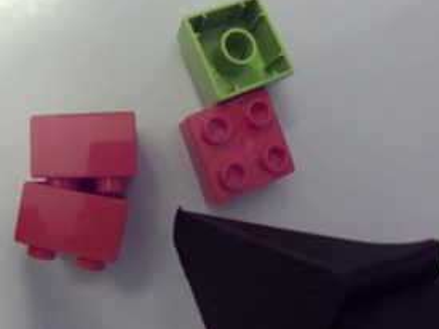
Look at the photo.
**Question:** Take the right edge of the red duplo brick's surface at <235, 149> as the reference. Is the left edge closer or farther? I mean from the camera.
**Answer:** closer

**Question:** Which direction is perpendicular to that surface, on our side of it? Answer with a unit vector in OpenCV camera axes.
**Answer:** (0.26, -0.02, -0.97)

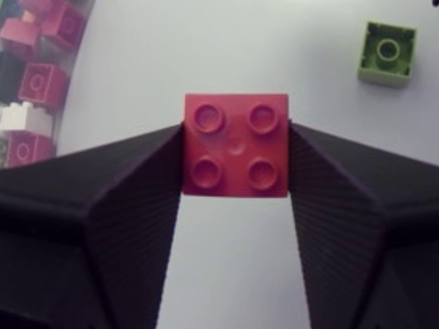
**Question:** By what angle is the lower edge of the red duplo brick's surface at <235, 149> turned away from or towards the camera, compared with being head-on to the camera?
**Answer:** away by 2 degrees

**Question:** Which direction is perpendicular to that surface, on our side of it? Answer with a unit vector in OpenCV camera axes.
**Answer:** (-0.10, 0.08, -0.99)

